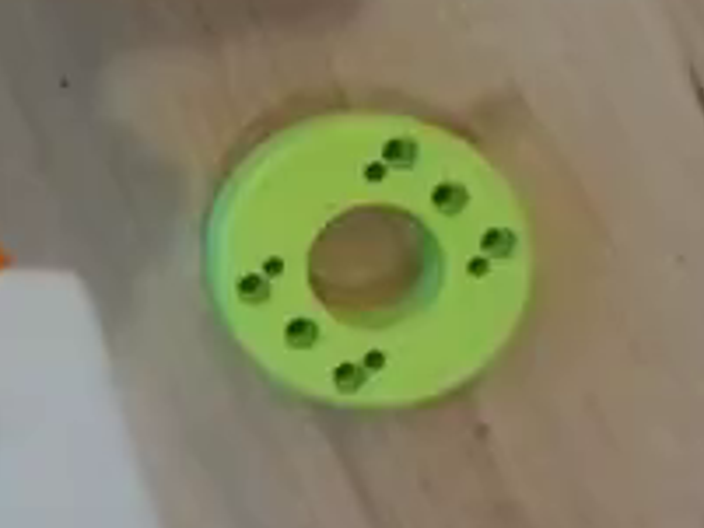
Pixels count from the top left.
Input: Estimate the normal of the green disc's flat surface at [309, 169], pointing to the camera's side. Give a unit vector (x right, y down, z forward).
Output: x=0.29, y=0.22, z=-0.93
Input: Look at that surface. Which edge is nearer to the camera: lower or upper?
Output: Upper
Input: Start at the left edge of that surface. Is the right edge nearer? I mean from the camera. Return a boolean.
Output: False
